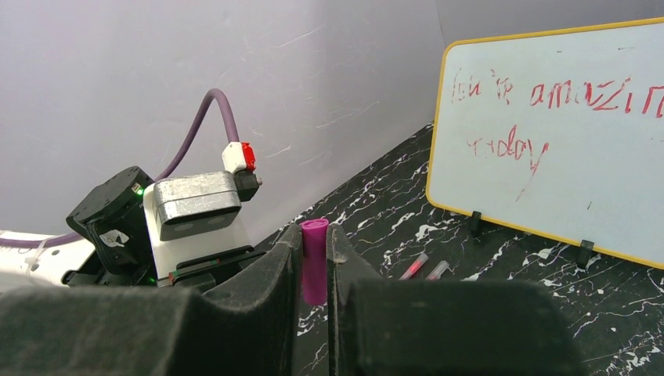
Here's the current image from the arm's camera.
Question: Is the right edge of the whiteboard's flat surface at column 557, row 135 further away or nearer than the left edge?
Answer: nearer

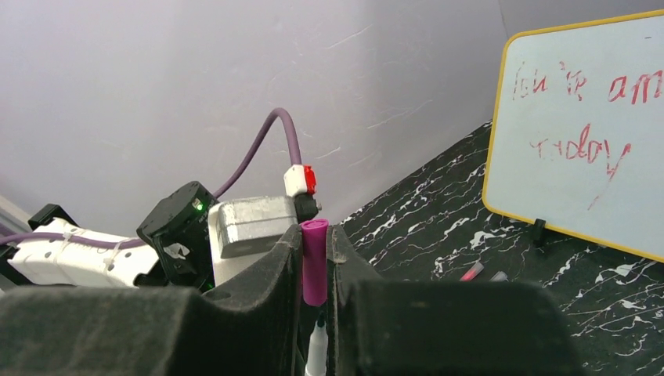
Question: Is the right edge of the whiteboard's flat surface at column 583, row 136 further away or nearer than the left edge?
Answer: nearer

